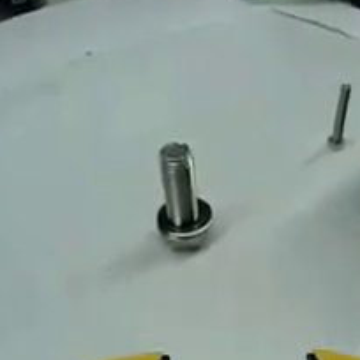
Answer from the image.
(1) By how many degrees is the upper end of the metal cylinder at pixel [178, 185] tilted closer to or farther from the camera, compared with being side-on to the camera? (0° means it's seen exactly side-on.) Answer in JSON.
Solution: {"direction": "closer", "degrees": 36}
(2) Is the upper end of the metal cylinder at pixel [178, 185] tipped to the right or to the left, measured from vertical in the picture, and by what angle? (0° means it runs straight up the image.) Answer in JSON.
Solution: {"direction": "left", "degrees": 7}
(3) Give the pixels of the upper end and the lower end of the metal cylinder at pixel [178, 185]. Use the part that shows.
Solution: [173, 143] and [184, 228]
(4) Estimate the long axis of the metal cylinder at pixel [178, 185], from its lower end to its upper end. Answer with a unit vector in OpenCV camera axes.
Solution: (-0.09, -0.81, -0.57)
